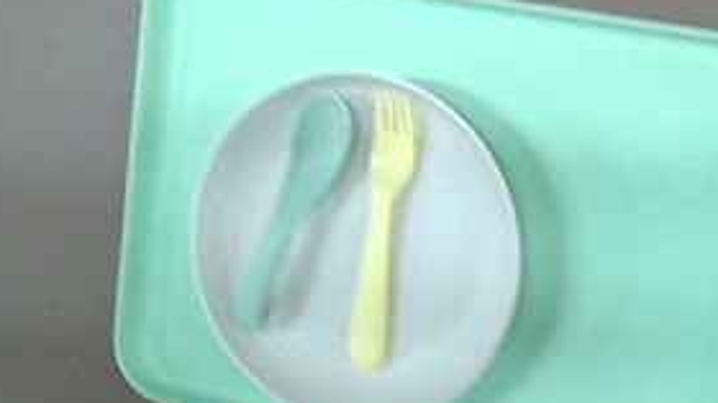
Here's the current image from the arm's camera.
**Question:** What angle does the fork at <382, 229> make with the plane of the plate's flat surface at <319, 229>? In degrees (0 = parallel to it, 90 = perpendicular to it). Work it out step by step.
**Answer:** Ends: lower <362, 368>; upper <403, 91>
Axis, upper to lower (right, down, forward): (-0.14, 0.98, 0.14)
Other normal: (-0.49, 0.07, -0.87)
Result: 1°.

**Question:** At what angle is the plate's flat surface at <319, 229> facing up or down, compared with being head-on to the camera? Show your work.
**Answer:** Normal (right, down, forward): (-0.49, 0.07, -0.87)
Result: 6° down.

